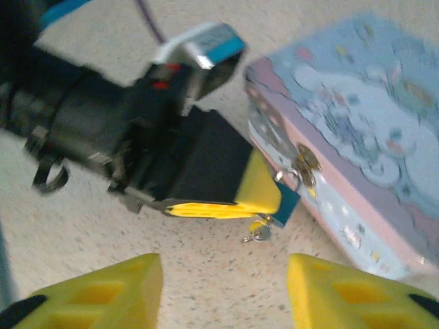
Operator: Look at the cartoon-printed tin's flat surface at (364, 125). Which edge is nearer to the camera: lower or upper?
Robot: the lower edge
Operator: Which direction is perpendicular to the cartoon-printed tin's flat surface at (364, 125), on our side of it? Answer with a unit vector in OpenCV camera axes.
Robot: [-0.14, -0.50, -0.85]
